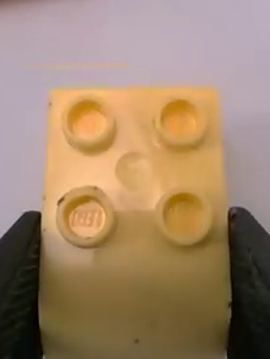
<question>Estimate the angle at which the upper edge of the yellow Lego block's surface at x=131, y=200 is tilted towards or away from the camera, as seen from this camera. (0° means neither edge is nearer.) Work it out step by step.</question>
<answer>Normal (right, down, forward): [0.00, -0.12, -0.99]
Result: away from the camera by 5°</answer>
